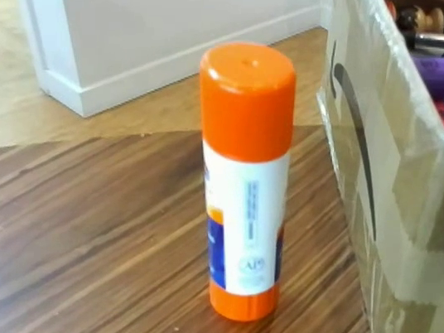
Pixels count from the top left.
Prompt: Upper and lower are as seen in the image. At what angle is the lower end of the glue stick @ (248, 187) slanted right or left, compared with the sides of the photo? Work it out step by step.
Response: Ends: lower (240, 320); upper (256, 45)
Result: Left by 3 deg.

